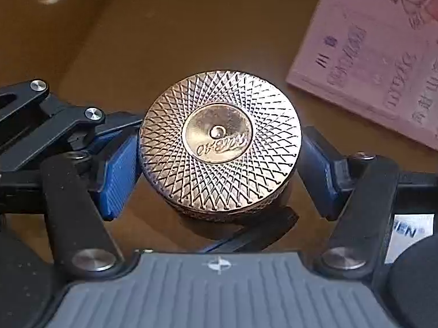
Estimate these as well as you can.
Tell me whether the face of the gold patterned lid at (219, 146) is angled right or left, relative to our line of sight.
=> left
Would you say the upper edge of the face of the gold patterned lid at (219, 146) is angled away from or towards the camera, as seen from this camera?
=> away
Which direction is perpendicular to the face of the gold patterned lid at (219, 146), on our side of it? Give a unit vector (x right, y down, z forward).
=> (-0.16, -0.37, -0.92)
